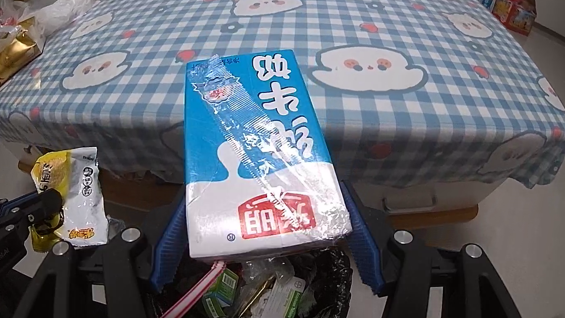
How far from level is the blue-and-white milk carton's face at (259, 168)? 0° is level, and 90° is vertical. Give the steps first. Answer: Normal (right, down, forward): x=0.03, y=-0.45, z=-0.89
Up: x=-0.02, y=-0.53, z=-0.85
Result: 6°
